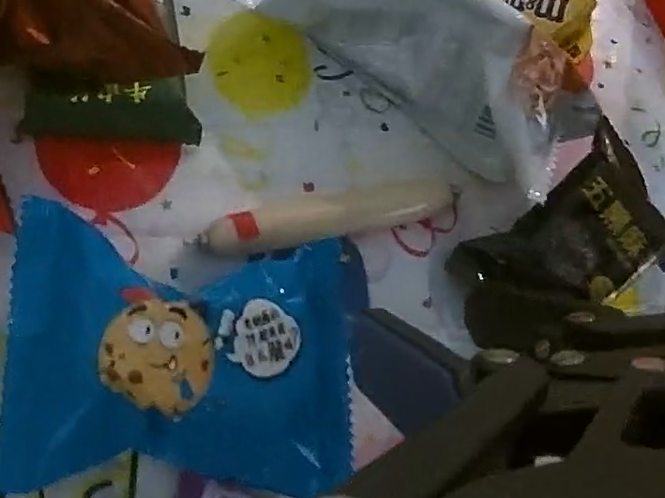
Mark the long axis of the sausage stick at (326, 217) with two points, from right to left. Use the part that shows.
(454, 191) and (196, 241)

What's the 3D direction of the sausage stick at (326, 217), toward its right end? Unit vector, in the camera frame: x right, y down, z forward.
[0.84, -0.18, 0.52]

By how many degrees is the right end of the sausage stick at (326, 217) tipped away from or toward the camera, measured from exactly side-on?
Away by 33°.

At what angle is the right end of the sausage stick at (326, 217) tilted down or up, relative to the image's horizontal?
Up by 11°.

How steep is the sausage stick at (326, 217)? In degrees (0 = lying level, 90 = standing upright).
4°.

